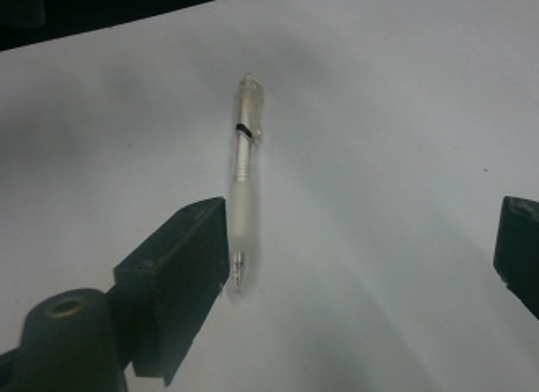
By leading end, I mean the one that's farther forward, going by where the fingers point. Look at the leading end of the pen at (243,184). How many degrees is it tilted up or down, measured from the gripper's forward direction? up by 36 deg
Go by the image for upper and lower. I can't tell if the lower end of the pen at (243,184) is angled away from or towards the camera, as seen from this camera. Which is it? towards
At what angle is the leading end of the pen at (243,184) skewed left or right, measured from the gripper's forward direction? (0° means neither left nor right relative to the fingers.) left by 7 deg
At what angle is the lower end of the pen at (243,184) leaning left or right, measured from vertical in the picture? left by 4 deg
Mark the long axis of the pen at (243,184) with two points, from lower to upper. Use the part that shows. (237,293) and (250,74)
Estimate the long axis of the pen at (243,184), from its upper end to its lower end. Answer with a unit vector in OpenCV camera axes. x=-0.01, y=0.80, z=-0.60
